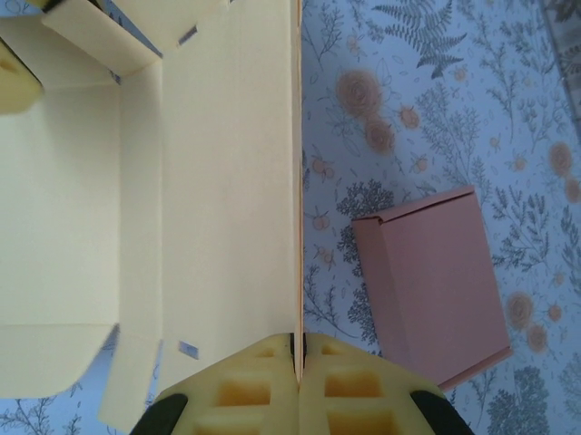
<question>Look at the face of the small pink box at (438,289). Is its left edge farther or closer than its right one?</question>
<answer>closer</answer>
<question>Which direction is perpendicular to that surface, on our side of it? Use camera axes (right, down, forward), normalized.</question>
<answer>(0.33, -0.04, -0.94)</answer>
